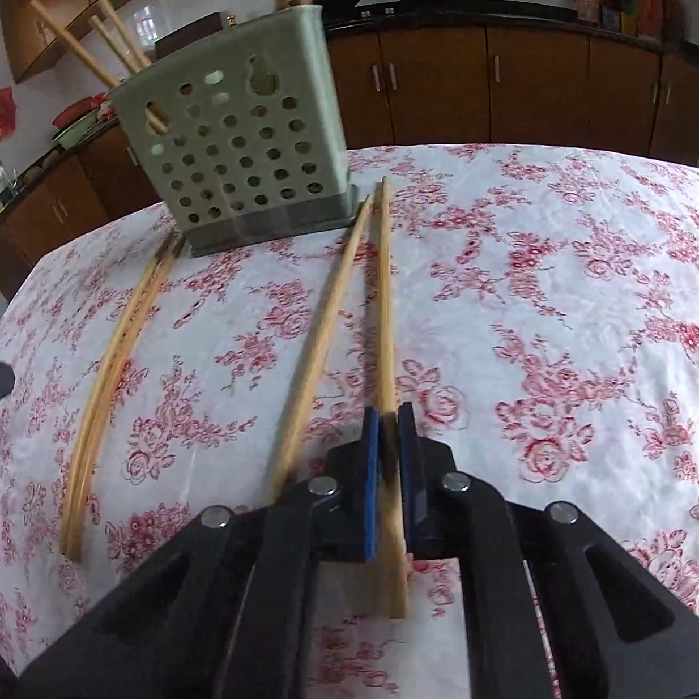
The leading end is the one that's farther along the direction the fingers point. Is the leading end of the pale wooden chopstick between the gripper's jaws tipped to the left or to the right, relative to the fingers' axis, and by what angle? left by 1 degree
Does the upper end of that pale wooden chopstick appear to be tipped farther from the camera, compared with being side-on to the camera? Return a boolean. true
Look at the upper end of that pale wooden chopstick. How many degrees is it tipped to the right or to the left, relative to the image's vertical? left by 1 degree
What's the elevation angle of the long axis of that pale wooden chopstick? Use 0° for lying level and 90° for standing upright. 0 degrees
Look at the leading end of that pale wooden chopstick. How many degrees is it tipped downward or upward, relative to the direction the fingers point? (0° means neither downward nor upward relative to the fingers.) up by 36 degrees
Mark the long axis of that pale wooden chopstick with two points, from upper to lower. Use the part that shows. 383,177 and 393,618
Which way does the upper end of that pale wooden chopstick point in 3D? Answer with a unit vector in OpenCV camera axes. x=0.05, y=-0.81, z=0.59
